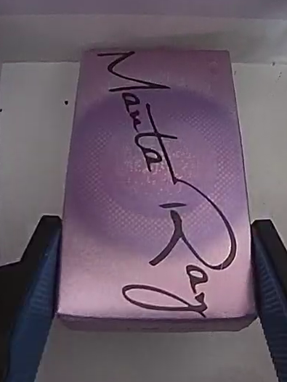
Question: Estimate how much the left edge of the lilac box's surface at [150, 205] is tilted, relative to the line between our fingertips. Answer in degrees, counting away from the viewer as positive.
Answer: -3

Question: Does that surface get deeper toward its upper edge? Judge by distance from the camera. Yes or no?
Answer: Yes

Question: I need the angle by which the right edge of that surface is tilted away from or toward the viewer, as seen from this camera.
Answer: Away by 4°

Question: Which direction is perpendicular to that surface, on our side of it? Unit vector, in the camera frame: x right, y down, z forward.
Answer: x=0.05, y=-0.45, z=-0.89

